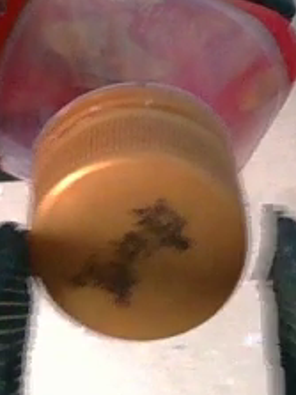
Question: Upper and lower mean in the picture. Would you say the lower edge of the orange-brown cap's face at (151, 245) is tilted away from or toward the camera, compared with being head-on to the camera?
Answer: Away.

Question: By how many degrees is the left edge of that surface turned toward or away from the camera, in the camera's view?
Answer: Toward by 1 degree.

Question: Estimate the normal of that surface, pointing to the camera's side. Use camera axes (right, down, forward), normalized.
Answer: x=0.01, y=0.50, z=-0.87

